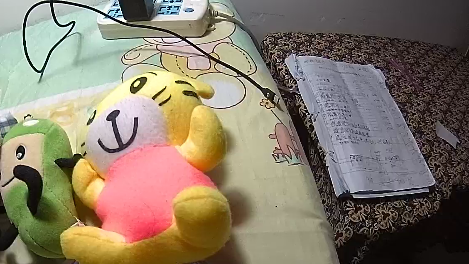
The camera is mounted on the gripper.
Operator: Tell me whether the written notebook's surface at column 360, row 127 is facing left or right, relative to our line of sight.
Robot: Right
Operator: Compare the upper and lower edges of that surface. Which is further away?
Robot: Upper
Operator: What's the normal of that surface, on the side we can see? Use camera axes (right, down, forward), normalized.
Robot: [0.18, -0.63, -0.76]
